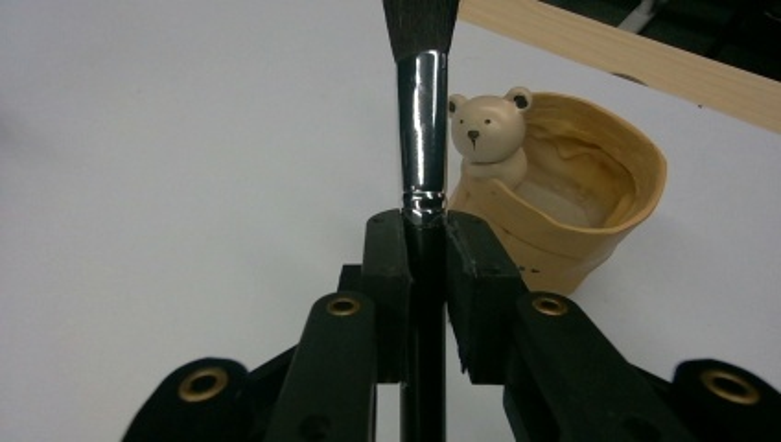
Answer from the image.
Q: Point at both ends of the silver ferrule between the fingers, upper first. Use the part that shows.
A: (x=422, y=52) and (x=424, y=225)
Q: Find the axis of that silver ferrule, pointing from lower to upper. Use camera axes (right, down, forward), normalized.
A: [-0.01, -1.00, 0.00]
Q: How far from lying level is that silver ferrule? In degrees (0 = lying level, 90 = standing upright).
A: 32°.
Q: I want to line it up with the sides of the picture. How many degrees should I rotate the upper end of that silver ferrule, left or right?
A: Turn it right by 1°.
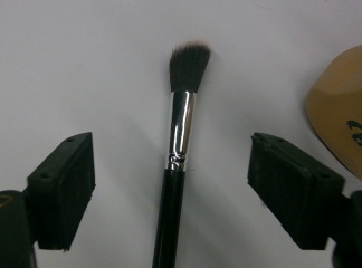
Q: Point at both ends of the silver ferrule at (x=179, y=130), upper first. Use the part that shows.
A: (x=183, y=91) and (x=175, y=170)
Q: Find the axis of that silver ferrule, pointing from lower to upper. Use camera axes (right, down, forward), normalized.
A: [0.10, -0.98, 0.16]
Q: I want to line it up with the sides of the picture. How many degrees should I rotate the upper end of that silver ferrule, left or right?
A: Turn it left by 6°.
